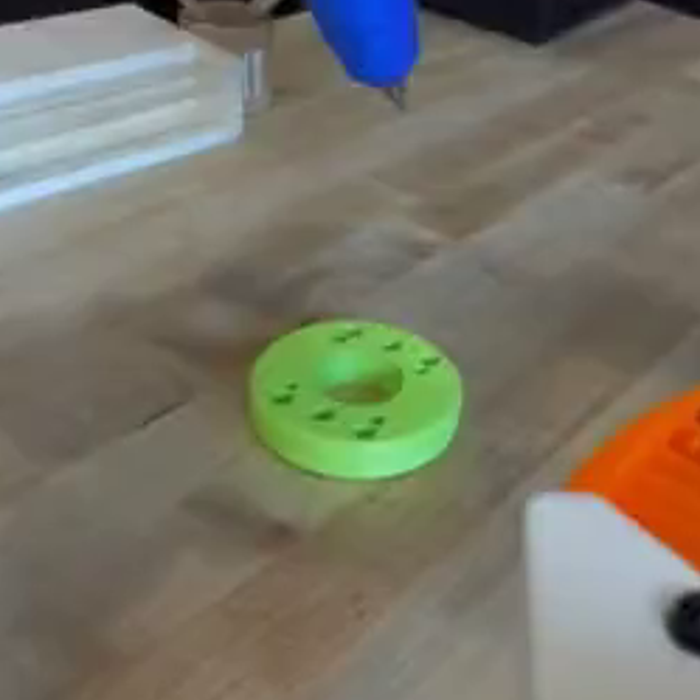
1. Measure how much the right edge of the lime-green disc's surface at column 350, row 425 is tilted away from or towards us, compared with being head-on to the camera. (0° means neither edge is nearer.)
Away from us by 3°.
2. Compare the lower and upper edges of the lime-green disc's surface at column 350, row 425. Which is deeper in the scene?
The upper edge.
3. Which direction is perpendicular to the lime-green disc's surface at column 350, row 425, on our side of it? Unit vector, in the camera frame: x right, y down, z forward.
x=0.04, y=-0.81, z=-0.58
